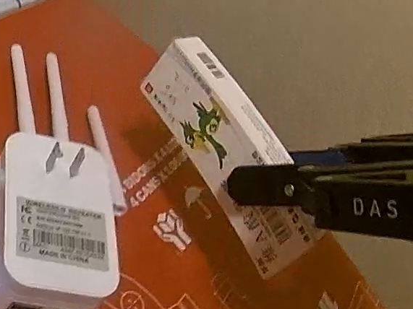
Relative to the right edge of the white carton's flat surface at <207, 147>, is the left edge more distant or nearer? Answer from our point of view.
More distant

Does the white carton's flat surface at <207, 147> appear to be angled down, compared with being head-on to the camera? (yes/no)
Yes

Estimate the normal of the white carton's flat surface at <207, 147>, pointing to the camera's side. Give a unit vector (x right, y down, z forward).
(-0.54, 0.20, -0.82)

